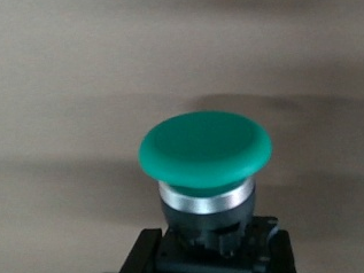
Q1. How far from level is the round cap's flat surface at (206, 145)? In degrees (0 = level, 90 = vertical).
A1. 81°.

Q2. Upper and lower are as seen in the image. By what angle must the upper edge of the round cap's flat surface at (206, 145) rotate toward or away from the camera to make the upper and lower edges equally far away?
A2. Turn it toward the camera by 55°.

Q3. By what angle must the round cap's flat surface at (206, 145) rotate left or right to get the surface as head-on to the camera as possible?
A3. Turn it right by 4°.

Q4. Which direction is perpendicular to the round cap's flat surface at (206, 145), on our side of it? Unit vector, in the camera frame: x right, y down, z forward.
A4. x=-0.07, y=-0.83, z=-0.56

